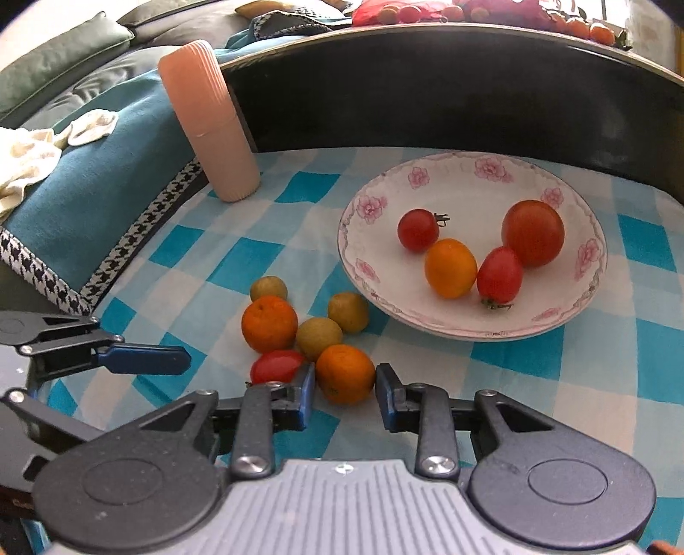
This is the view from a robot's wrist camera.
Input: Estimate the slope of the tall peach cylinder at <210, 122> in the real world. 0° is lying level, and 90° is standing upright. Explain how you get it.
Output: Ends: upper <179, 48>; lower <244, 197>
Axis, lower to upper (right, down, forward): (-0.20, -0.64, -0.74)
Up: (-0.23, -0.66, -0.72)
Result: 88°
